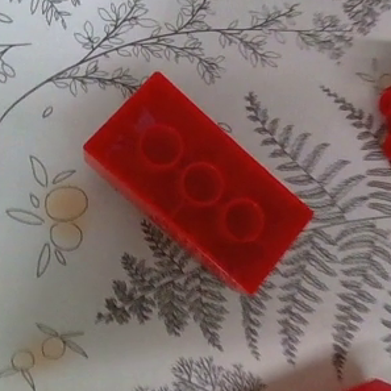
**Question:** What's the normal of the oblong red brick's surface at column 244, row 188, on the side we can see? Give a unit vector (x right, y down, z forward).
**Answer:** (0.15, -0.07, -0.99)

